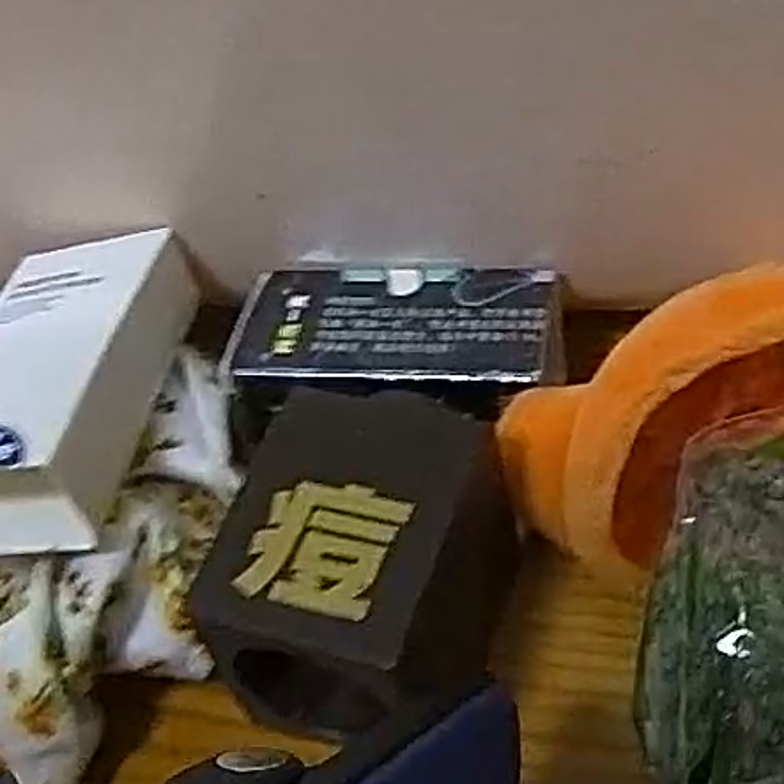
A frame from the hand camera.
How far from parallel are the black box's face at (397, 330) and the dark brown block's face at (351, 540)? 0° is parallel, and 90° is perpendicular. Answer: 1°
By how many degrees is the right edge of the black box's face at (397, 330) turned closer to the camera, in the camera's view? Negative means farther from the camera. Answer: 14
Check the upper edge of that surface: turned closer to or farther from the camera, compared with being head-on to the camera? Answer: farther
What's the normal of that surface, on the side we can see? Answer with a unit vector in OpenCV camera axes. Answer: (-0.19, -0.65, -0.73)
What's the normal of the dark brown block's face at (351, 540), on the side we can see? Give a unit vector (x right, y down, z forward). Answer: (-0.19, -0.66, -0.73)
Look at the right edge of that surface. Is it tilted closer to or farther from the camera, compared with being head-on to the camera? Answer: closer
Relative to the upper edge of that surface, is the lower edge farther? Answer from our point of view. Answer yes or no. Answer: no
